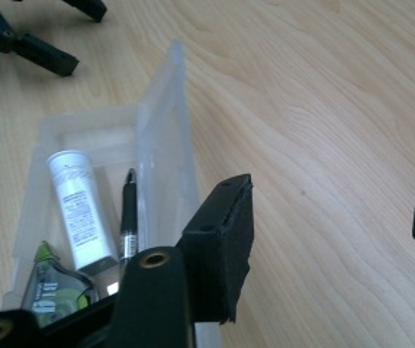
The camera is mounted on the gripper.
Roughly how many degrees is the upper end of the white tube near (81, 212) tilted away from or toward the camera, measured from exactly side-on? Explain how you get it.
Ends: upper (63, 151); lower (100, 272)
Axis, lower to upper (right, down, forward): x=-0.38, y=-0.78, z=0.50
Result: Away from the camera by 32°

